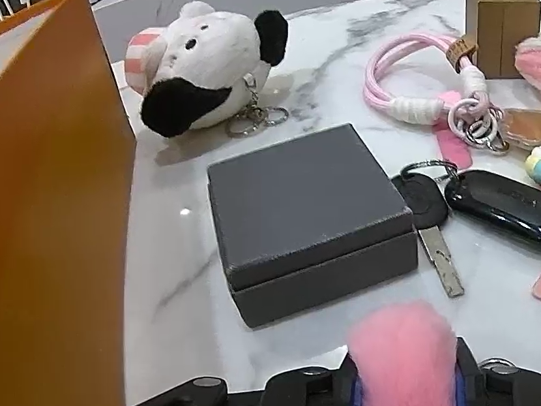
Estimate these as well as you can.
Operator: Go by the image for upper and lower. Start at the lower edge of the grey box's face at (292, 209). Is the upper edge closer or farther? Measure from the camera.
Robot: farther
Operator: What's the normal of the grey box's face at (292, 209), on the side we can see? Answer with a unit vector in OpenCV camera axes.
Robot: x=-0.23, y=-0.74, z=-0.63
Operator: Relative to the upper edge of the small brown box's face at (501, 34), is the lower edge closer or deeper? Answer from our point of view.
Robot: deeper
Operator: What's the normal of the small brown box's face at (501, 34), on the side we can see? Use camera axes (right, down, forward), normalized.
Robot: x=-0.16, y=0.62, z=-0.77
